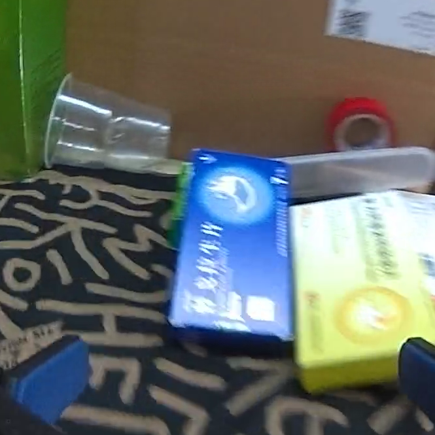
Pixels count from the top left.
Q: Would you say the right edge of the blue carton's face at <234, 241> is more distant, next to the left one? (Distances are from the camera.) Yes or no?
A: yes
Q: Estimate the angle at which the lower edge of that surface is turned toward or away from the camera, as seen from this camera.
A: 34° toward
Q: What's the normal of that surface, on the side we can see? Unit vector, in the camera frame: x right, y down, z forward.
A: x=0.11, y=-0.59, z=-0.80
